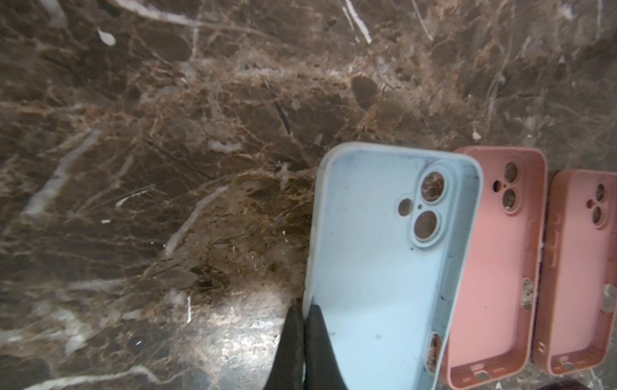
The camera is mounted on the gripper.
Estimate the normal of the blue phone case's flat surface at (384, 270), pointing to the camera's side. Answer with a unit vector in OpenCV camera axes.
(0.27, 0.20, -0.94)

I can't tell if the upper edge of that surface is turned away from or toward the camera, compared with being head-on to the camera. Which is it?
Toward

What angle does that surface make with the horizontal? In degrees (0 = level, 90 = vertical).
8 degrees

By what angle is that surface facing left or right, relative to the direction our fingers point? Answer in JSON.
{"direction": "right", "degrees": 14}

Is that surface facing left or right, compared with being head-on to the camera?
Right

